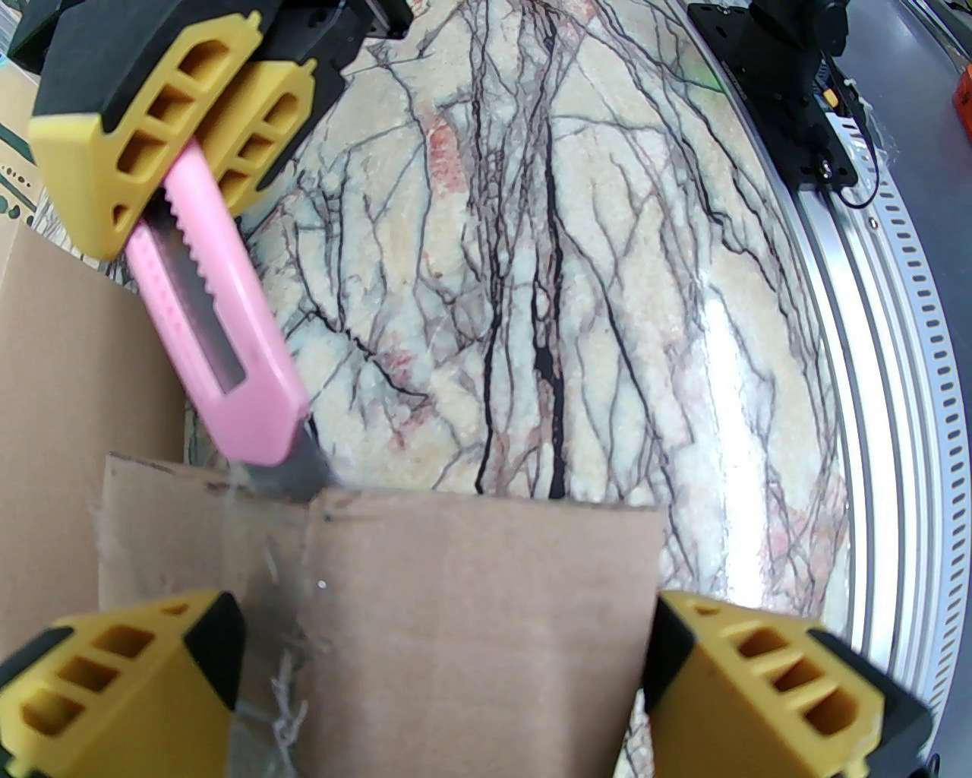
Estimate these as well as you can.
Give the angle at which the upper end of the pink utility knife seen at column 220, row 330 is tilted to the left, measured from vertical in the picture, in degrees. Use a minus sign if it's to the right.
22
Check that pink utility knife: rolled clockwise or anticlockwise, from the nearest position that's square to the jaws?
anticlockwise
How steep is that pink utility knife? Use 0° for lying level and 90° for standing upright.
15°
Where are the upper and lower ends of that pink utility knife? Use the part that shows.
column 160, row 154 and column 300, row 504
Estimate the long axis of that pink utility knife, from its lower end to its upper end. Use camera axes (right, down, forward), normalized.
x=-0.46, y=-0.89, z=-0.02
